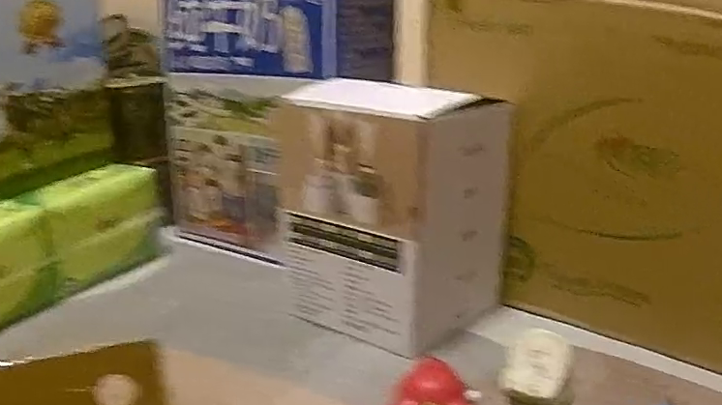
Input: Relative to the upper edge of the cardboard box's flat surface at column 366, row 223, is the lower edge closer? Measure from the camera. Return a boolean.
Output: False
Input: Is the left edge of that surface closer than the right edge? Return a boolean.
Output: False
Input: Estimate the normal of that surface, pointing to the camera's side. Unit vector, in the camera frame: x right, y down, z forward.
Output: [-0.60, 0.22, -0.77]
